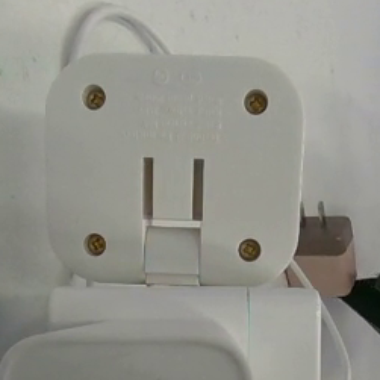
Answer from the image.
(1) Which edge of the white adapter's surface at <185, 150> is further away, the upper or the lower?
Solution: upper
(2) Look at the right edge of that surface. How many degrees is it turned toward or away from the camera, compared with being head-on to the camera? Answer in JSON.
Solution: {"direction": "toward", "degrees": 1}
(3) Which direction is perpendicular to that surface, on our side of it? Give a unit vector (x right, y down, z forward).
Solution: x=-0.01, y=-0.21, z=-0.98
